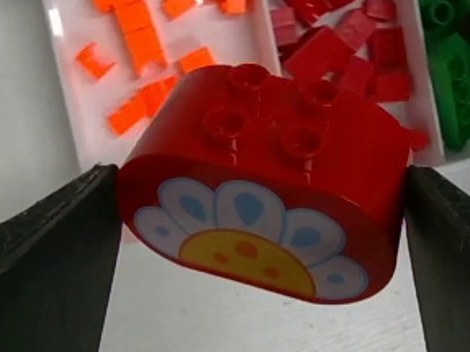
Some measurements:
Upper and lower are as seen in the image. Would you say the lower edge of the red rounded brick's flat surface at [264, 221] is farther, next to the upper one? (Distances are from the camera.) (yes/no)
yes
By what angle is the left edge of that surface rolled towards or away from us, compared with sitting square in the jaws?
away from us by 15°
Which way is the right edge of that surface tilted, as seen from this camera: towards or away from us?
towards us
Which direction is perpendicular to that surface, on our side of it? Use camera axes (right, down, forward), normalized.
[-0.31, 0.69, -0.65]
